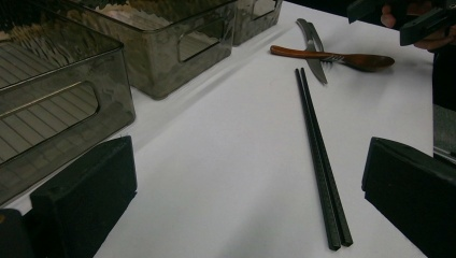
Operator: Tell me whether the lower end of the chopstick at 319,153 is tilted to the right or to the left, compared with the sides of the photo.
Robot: Right
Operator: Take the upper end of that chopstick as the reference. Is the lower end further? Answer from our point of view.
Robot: No
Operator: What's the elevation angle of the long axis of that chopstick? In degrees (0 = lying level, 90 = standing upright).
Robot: 1 deg
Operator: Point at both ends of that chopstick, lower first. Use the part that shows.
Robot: 341,249 and 299,68
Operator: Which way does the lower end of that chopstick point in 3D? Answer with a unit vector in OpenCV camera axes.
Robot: [-0.10, 0.69, -0.72]
